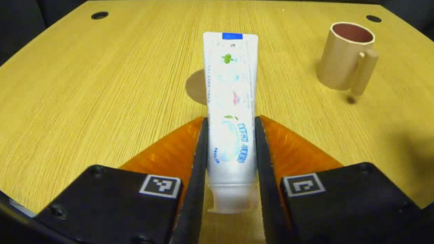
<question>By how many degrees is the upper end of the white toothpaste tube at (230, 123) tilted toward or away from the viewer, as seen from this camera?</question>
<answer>Toward by 8°.</answer>
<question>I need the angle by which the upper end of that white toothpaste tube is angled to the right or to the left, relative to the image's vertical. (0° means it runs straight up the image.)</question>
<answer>Left by 1°.</answer>
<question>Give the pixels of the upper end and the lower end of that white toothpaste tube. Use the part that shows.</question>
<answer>(229, 32) and (231, 213)</answer>
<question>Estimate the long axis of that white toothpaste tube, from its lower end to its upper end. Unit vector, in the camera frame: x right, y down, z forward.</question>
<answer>[0.00, -1.00, -0.09]</answer>
